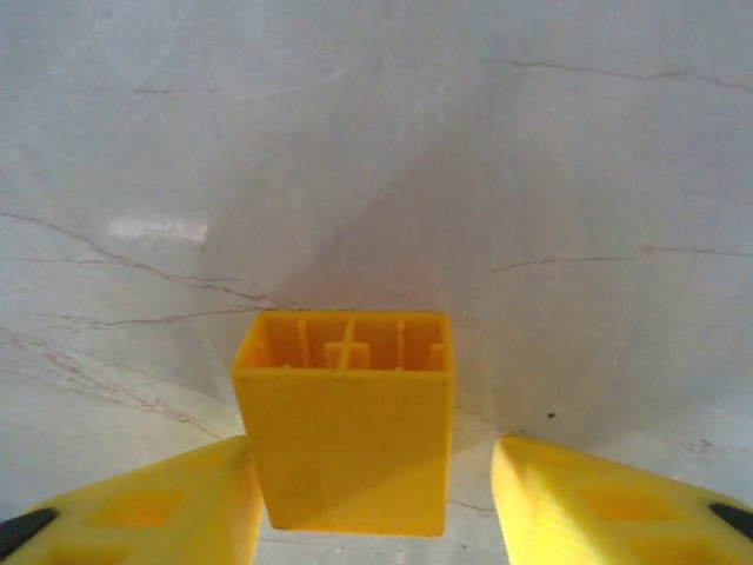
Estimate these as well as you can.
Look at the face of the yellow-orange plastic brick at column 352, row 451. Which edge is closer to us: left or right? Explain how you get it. Normal (right, down, forward): (-0.10, 0.48, -0.87)
Result: the right edge
